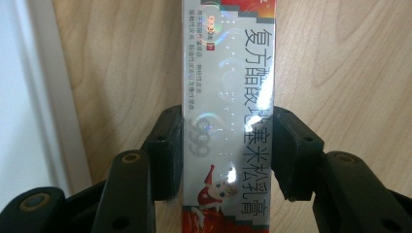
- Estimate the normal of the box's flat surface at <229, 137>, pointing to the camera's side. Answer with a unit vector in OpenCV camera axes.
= (-0.01, 0.06, -1.00)
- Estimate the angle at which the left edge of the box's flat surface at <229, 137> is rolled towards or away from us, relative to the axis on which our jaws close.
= Away by 1 deg
